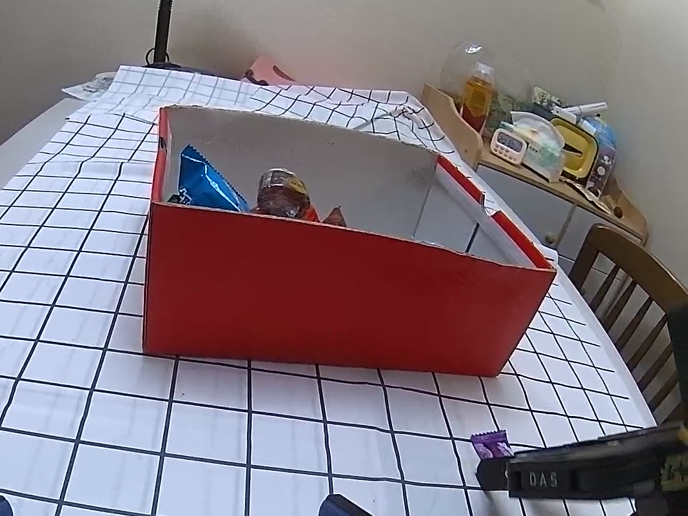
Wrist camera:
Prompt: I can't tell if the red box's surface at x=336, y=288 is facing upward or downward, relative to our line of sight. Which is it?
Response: Downward.

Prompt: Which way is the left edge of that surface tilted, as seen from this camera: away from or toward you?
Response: Toward me.

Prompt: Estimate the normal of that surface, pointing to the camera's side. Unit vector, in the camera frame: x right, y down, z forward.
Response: (0.23, 0.59, -0.78)

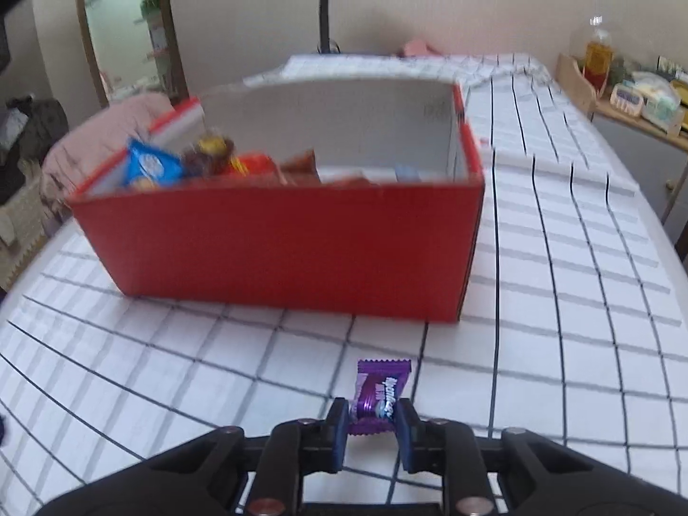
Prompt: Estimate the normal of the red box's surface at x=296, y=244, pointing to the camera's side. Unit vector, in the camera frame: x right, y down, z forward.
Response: (-0.19, 0.72, -0.67)

